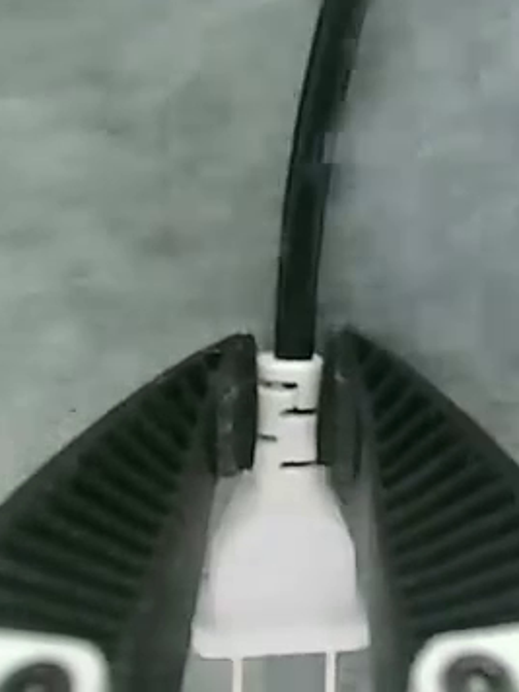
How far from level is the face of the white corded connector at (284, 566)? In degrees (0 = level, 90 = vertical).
37°.

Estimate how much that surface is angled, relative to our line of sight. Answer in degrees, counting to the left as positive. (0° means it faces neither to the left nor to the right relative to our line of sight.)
0

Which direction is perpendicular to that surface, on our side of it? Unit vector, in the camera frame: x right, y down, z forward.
[-0.03, -0.07, -1.00]

